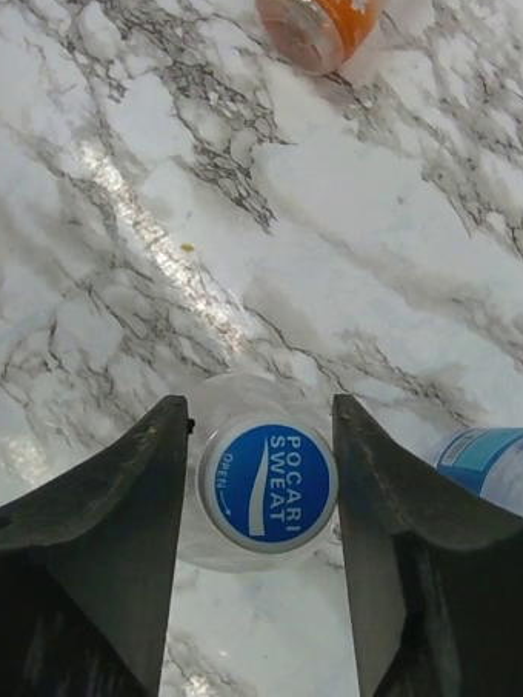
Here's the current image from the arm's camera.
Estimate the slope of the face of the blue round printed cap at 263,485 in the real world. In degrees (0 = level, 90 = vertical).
5°
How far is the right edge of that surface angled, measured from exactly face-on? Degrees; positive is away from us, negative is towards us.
5
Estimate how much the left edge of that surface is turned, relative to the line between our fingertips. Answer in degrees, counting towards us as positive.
7
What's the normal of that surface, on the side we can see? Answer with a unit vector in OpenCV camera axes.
x=0.09, y=-0.12, z=-0.99
